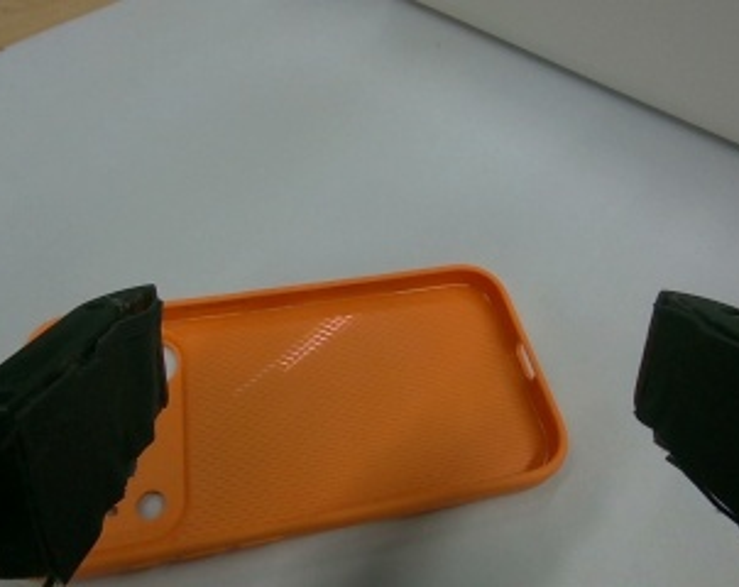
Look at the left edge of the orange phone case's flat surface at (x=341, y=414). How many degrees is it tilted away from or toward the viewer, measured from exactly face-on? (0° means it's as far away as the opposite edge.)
toward by 2 deg

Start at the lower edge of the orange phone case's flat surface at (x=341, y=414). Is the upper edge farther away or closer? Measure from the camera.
farther away

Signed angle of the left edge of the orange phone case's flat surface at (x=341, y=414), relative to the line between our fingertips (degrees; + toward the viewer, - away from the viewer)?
2

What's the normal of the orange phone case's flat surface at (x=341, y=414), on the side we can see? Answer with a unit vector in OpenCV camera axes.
(0.07, -0.56, -0.83)

